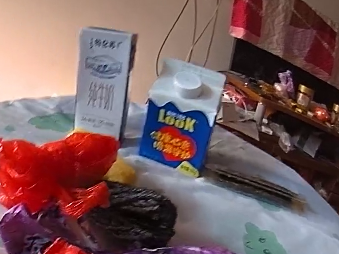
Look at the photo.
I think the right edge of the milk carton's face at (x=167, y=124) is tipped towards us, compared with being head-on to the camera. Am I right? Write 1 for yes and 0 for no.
1
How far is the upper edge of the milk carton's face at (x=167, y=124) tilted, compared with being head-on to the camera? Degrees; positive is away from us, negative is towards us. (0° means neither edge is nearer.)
-14
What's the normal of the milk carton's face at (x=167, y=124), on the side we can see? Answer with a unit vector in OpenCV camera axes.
x=-0.21, y=0.24, z=-0.95
